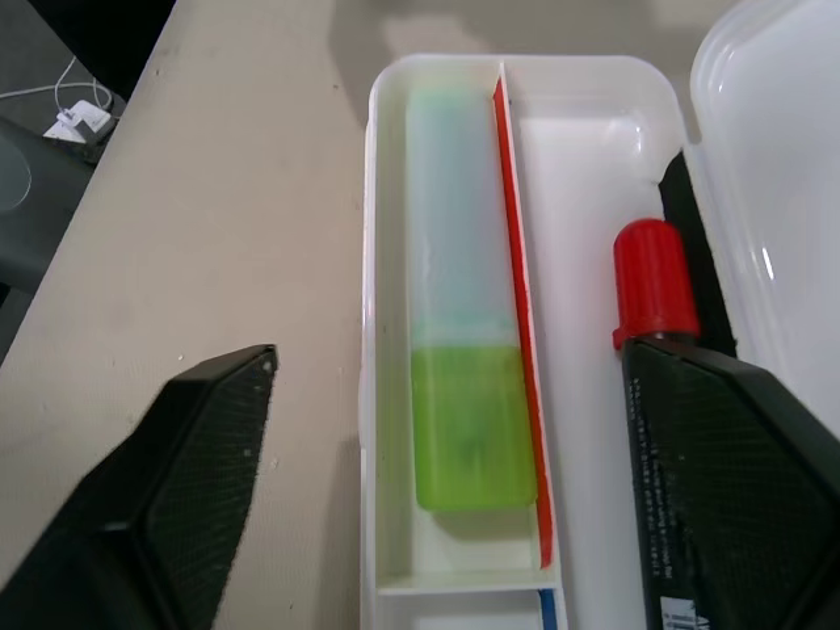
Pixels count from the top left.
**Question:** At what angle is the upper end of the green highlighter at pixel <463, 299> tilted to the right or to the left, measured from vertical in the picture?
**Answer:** 4 deg to the left

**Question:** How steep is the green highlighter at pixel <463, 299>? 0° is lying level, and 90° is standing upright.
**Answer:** 3 deg

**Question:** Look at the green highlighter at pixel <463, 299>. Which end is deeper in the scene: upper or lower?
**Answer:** the upper end

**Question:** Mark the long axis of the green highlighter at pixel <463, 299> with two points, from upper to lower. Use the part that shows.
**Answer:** <448, 85> and <478, 509>

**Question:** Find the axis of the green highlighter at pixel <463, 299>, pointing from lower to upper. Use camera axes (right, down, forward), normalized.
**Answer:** x=-0.04, y=-0.94, z=0.35

